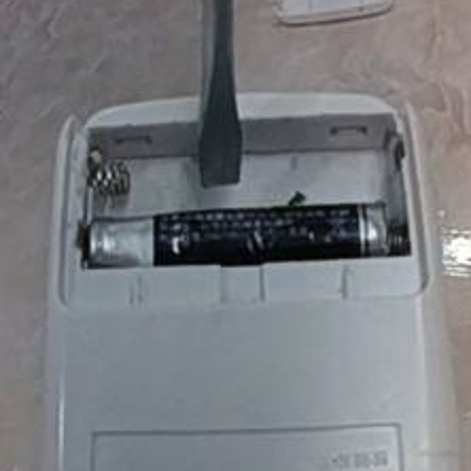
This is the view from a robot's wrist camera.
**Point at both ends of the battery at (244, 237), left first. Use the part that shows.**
(83, 246) and (406, 228)

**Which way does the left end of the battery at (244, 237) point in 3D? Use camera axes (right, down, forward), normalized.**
(-1.00, 0.06, 0.06)

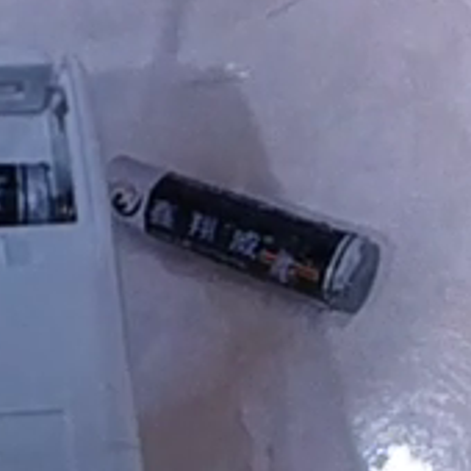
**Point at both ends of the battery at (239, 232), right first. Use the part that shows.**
(372, 285) and (105, 179)

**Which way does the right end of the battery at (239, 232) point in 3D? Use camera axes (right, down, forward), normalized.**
(0.86, 0.34, -0.39)

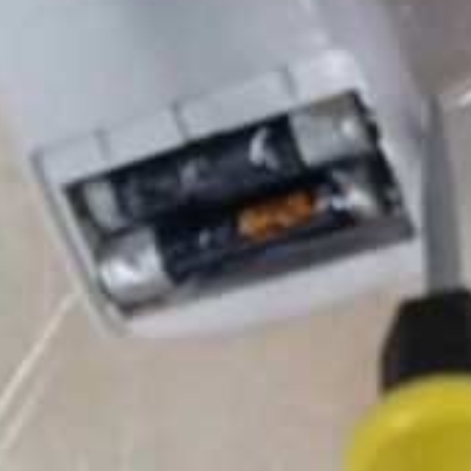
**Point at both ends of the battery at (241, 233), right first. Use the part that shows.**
(383, 188) and (98, 279)

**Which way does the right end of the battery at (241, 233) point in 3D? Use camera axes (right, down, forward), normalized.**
(0.88, -0.28, -0.37)

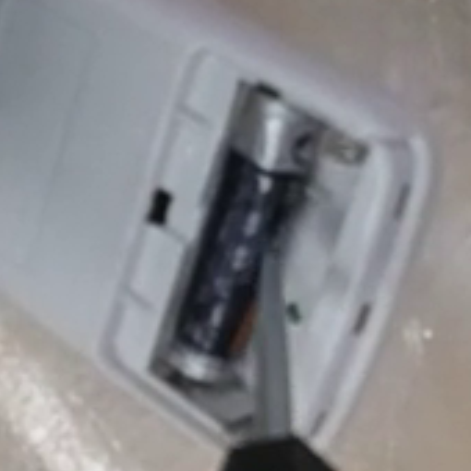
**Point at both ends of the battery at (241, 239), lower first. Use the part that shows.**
(192, 381) and (291, 97)

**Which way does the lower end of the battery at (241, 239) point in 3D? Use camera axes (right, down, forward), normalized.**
(-0.30, 0.87, 0.38)

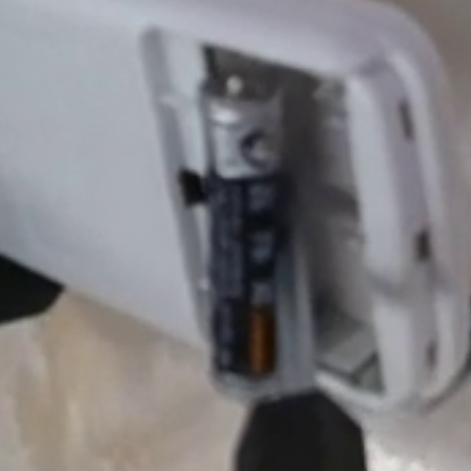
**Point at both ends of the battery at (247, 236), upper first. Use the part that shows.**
(249, 75) and (244, 398)

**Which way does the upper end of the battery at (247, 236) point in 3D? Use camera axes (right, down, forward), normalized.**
(0.01, -0.90, -0.44)

